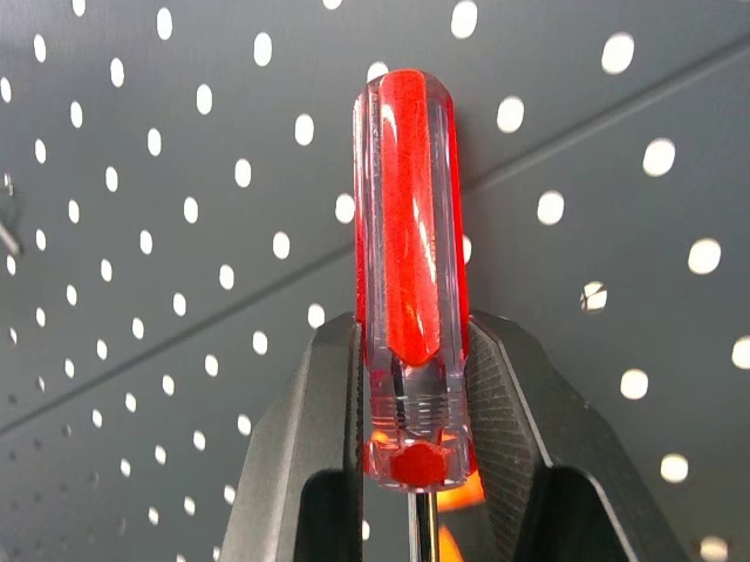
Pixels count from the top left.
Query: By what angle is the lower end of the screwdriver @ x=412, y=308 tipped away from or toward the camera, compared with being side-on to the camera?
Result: Toward by 4°
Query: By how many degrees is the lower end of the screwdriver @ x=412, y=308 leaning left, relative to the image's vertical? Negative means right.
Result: -3
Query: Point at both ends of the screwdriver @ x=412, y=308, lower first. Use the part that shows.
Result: x=426, y=561 and x=399, y=69
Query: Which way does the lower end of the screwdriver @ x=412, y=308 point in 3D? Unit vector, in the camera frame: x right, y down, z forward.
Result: [0.05, 0.99, -0.11]
